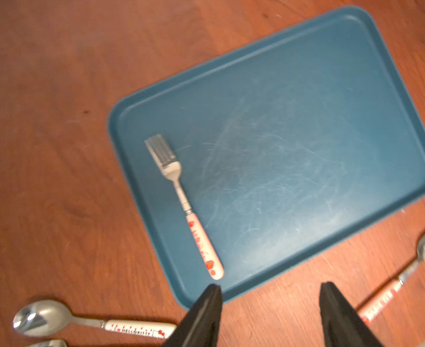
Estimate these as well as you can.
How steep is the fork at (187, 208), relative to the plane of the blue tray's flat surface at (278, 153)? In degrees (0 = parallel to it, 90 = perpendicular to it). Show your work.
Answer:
Ends: lower (219, 279); upper (154, 134)
Axis, upper to lower (right, down, forward): [0.42, 0.88, -0.22]
Other normal: [-0.23, -0.09, -0.97]
Result: 3 degrees
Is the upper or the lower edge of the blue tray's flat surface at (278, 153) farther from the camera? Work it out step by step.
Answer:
Normal (right, down, forward): [-0.23, -0.09, -0.97]
Result: the upper edge
